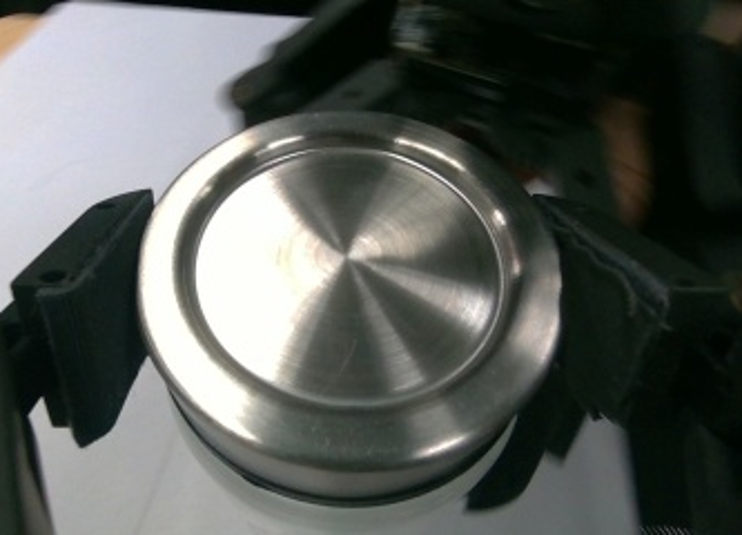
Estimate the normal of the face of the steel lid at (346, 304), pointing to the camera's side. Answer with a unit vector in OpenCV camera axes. (0.11, -0.50, -0.86)
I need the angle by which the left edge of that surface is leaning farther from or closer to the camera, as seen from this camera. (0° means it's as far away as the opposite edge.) Closer by 4 degrees
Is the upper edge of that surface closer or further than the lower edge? Further
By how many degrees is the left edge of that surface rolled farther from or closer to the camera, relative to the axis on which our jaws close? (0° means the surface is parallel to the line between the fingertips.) 0 degrees
